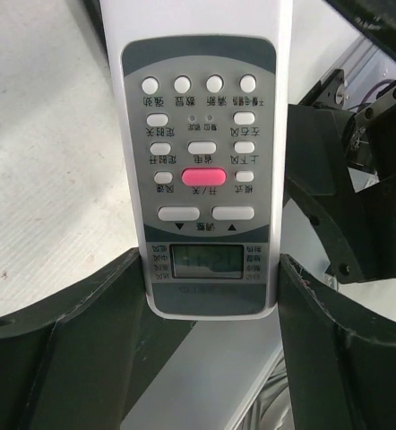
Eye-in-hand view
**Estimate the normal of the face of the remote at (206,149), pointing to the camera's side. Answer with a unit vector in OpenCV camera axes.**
x=-0.11, y=0.41, z=-0.91

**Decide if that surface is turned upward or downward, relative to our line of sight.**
down

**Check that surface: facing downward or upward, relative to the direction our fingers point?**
up

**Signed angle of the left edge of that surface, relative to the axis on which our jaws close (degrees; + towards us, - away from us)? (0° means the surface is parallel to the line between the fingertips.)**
-2

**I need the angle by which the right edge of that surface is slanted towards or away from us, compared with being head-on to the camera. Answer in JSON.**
{"direction": "towards", "degrees": 5}

